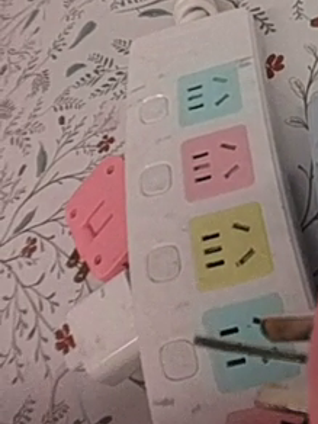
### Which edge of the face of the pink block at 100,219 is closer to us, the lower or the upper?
lower

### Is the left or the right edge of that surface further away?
left

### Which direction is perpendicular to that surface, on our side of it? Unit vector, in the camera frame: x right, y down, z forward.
(-0.61, -0.34, -0.72)

